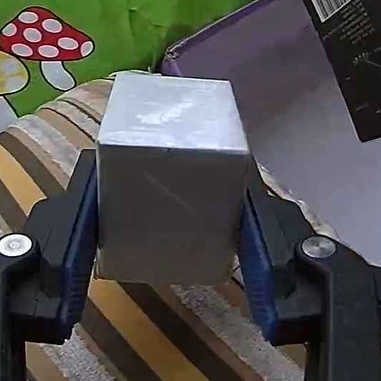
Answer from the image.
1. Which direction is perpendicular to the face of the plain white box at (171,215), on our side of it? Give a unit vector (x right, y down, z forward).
x=0.03, y=0.60, z=-0.80
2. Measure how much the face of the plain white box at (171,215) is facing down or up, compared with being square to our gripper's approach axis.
3° down
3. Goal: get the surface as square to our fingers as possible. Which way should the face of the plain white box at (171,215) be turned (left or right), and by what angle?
turn it 2° right
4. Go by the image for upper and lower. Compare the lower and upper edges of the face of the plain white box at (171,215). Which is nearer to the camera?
the upper edge
